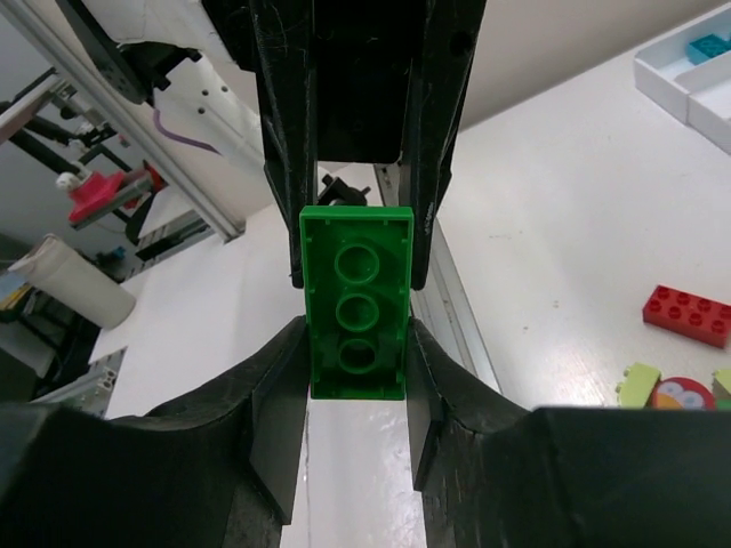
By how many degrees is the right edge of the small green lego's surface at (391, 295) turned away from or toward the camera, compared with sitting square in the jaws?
away by 3°
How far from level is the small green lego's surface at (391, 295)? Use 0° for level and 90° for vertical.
70°
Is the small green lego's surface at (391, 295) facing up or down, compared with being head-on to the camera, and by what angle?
down by 26°
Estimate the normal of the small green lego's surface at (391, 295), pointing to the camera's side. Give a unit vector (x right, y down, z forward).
(0.02, 0.39, -0.92)
